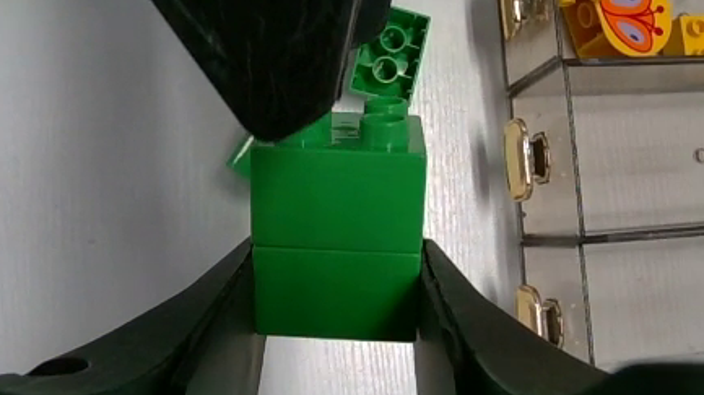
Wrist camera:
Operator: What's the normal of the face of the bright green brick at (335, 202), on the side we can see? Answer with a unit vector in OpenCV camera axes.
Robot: x=-0.05, y=0.35, z=-0.94
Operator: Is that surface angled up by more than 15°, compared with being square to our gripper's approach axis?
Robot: yes
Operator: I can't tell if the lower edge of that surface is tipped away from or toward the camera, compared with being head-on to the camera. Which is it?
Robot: away
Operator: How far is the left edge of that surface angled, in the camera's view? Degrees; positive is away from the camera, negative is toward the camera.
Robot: 5
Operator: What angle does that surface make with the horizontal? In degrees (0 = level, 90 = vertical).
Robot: 27°
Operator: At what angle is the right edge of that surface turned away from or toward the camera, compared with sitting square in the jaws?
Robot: 1° toward
